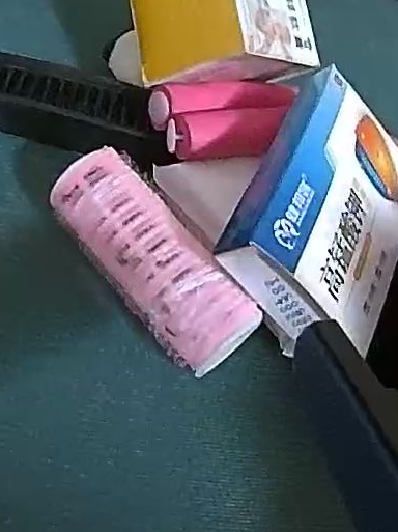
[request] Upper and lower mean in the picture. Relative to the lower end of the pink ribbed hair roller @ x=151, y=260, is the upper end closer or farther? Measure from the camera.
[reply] farther
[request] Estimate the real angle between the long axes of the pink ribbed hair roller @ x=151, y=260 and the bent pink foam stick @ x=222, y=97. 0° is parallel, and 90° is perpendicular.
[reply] 71 degrees
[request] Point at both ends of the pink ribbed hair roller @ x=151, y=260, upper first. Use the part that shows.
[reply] x=71, y=166 and x=230, y=353
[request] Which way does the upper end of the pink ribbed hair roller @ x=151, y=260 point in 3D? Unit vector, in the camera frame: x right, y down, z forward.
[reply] x=-0.64, y=-0.73, z=0.23
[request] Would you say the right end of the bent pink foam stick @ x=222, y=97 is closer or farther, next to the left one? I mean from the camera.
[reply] farther
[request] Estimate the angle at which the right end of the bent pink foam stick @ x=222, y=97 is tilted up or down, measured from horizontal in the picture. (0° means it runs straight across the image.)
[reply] 3 degrees up
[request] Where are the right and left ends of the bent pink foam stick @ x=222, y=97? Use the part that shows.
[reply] x=295, y=93 and x=148, y=101
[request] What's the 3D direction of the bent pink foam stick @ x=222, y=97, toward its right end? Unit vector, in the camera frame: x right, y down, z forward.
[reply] x=0.87, y=-0.16, z=0.48
